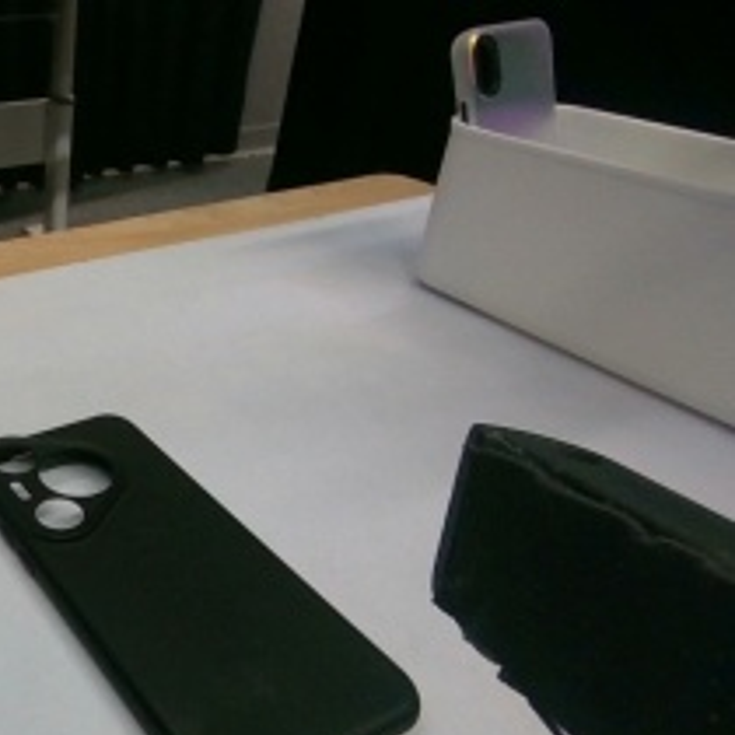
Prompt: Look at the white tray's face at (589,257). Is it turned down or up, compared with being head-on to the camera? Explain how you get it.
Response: Normal (right, down, forward): (-0.66, 0.25, -0.71)
Result: down

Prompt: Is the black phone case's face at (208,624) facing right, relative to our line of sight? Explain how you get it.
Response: Normal (right, down, forward): (0.25, -0.84, -0.47)
Result: yes

